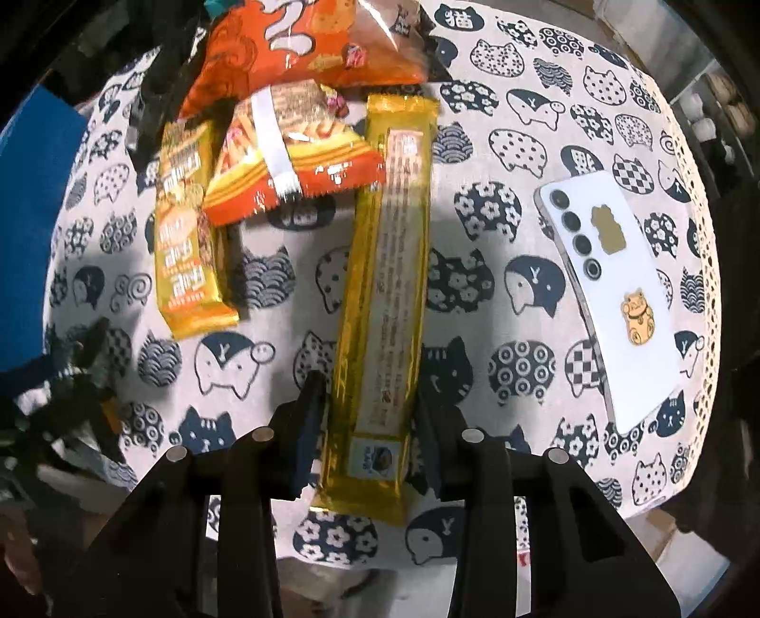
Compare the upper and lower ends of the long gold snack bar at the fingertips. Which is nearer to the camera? Lower.
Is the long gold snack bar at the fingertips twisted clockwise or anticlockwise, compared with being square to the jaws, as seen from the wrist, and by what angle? Clockwise by 7 degrees.
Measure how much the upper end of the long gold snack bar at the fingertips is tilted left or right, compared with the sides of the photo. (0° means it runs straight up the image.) Right by 6 degrees.
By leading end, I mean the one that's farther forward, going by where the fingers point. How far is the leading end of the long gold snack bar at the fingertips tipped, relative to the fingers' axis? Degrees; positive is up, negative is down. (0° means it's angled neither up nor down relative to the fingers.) 67
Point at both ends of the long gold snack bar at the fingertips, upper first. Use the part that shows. [404, 93] and [359, 521]
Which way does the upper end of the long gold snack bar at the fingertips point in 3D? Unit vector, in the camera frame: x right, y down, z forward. x=0.11, y=-0.98, z=0.14
